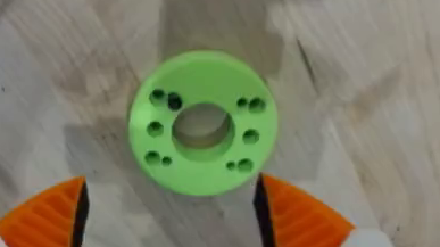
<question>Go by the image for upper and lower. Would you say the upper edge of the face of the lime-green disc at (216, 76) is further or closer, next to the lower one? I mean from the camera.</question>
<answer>Closer</answer>
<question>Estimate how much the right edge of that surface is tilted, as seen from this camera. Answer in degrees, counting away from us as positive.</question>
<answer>7</answer>
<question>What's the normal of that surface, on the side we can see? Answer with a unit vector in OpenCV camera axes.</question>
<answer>[0.12, 0.34, -0.93]</answer>
